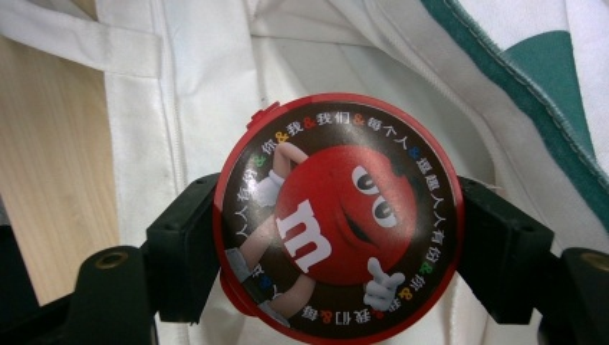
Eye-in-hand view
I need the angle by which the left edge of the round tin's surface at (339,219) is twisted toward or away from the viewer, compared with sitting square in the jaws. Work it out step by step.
Normal (right, down, forward): x=0.00, y=0.03, z=-1.00
Line between the fingertips: x=1.00, y=0.01, z=0.01
Result: 0 degrees
